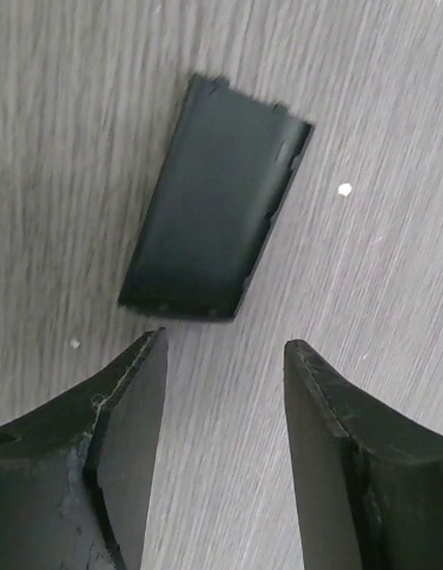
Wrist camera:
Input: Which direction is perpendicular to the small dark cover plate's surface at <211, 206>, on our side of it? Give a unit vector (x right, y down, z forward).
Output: x=0.50, y=0.44, z=-0.74
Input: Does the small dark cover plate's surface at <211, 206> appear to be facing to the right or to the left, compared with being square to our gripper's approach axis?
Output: To the right.
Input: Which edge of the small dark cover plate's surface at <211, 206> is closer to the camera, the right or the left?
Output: The left edge.
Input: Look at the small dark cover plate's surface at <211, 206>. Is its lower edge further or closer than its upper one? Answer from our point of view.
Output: Further.
